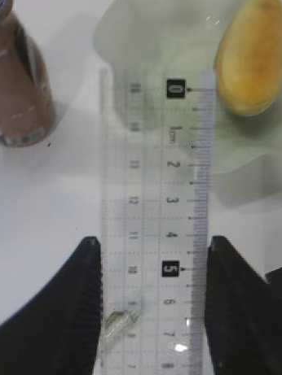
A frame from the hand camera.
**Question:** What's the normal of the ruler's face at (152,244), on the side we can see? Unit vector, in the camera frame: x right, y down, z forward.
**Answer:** (-0.05, 0.25, -0.97)

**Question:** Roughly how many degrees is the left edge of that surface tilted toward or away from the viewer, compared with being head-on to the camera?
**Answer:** 1° away from the viewer

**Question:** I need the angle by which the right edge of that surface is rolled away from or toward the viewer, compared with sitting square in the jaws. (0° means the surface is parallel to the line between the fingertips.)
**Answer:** 2° toward the viewer

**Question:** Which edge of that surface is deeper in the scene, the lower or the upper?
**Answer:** the lower edge

